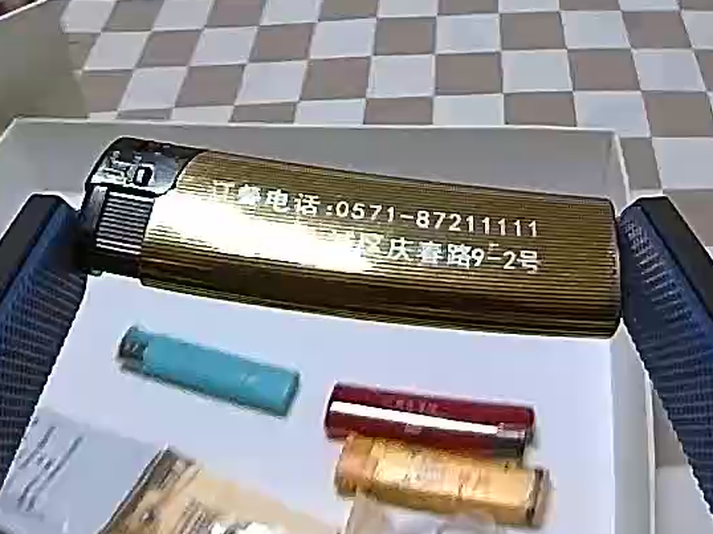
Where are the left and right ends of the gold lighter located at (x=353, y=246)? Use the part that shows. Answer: (x=84, y=199) and (x=624, y=274)
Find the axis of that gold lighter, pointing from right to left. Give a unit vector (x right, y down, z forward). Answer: x=-0.99, y=-0.14, z=0.01
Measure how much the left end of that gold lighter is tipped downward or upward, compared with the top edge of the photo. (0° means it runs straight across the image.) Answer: up by 8°
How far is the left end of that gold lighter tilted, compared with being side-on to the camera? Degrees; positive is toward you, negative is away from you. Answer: -1
